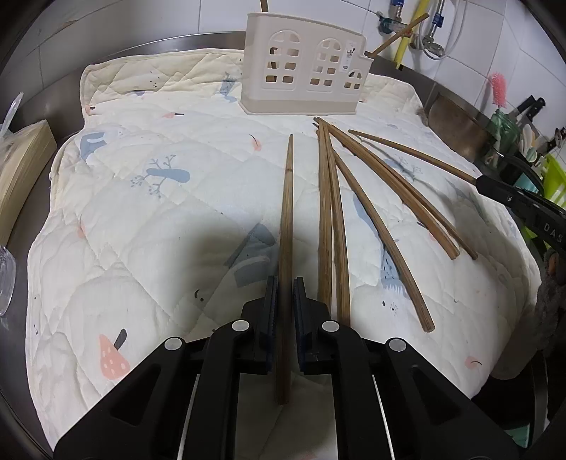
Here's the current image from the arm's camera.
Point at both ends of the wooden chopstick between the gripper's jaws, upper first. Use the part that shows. [289, 134] and [281, 404]
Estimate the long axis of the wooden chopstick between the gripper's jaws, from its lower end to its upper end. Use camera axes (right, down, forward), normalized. [0.04, -0.79, 0.62]
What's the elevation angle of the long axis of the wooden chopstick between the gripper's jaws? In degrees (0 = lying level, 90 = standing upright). 1 degree
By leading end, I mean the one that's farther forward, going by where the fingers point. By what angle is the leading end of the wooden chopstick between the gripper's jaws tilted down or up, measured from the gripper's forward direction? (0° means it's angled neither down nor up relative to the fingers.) 36 degrees up
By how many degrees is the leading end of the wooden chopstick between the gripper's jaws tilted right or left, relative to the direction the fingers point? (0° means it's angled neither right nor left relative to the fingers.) 2 degrees right
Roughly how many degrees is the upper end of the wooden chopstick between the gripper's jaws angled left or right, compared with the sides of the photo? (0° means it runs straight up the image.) 2 degrees right
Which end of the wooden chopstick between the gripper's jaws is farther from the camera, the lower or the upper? Upper
